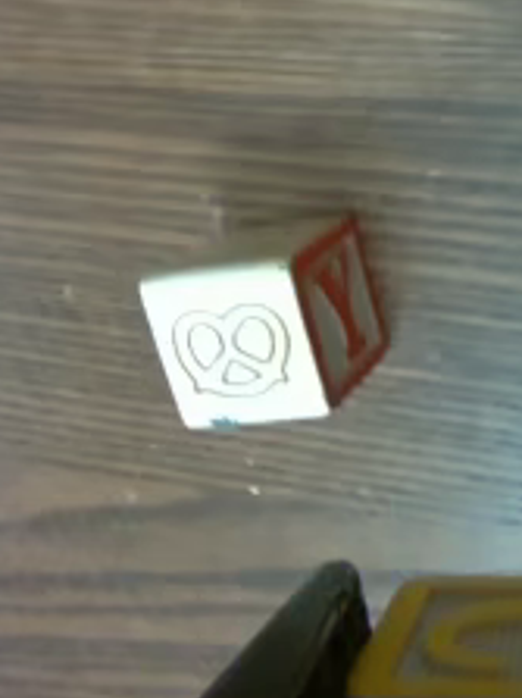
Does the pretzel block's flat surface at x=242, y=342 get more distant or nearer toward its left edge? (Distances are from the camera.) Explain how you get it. Normal (right, down, forward): x=-0.44, y=0.40, z=-0.81
Result: more distant
